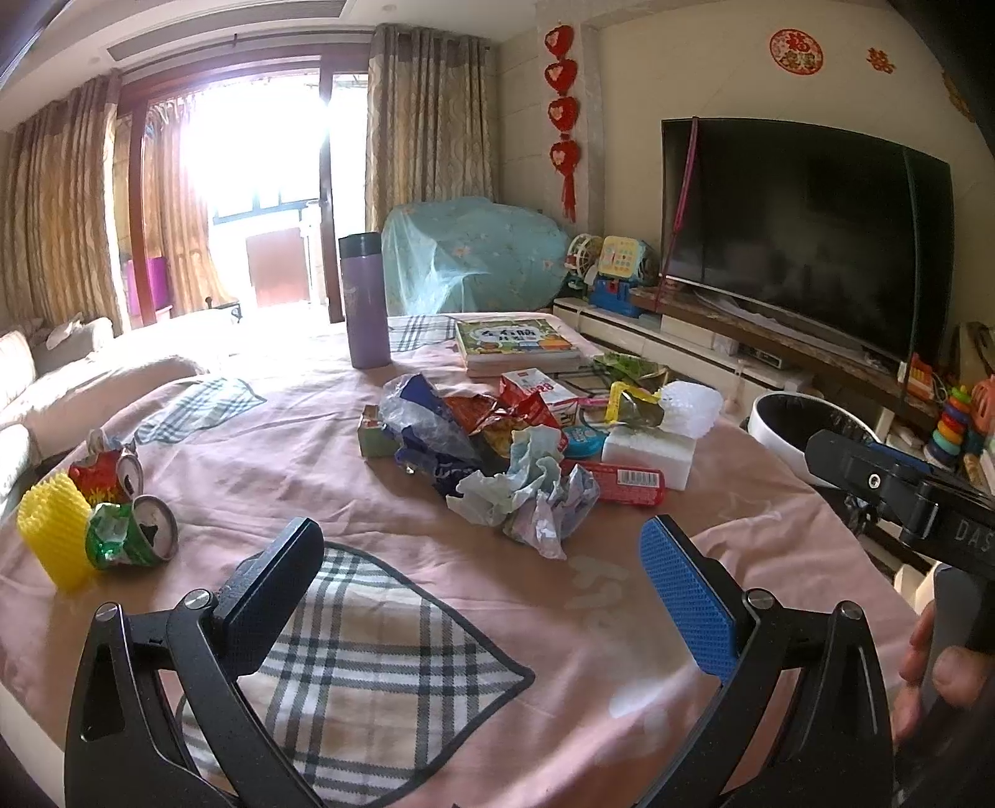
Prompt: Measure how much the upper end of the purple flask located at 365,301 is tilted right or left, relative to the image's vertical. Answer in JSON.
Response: {"direction": "left", "degrees": 5}

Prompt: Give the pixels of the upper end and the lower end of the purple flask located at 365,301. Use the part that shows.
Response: 360,233 and 371,369

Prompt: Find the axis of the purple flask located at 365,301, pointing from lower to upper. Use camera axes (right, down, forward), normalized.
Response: [0.00, -0.92, -0.38]

